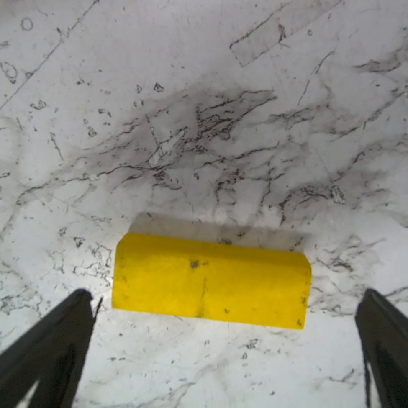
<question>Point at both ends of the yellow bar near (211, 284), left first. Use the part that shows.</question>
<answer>(111, 269) and (310, 298)</answer>
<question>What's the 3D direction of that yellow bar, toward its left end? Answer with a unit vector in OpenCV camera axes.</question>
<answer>[-0.99, -0.14, 0.04]</answer>
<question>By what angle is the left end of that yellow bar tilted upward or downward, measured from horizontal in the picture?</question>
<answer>8 degrees up</answer>
